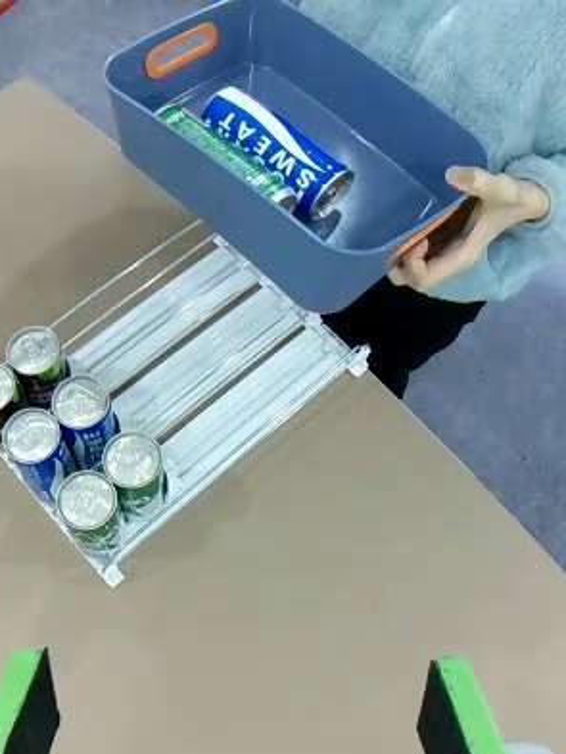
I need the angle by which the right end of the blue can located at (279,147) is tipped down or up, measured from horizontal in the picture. 38 deg down
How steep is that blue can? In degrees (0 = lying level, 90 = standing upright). 1 deg
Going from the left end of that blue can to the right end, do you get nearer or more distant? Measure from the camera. nearer
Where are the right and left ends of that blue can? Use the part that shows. (344,199) and (213,96)
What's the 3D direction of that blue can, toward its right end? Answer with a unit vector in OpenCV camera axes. x=0.70, y=0.69, z=-0.19
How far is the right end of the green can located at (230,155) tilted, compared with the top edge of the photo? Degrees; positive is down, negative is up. 36
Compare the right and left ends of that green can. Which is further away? the left end
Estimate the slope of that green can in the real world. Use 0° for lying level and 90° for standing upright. 4 deg
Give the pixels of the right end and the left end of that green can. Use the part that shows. (297,206) and (161,107)
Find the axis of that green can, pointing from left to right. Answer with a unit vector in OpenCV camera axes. x=0.75, y=0.65, z=-0.10
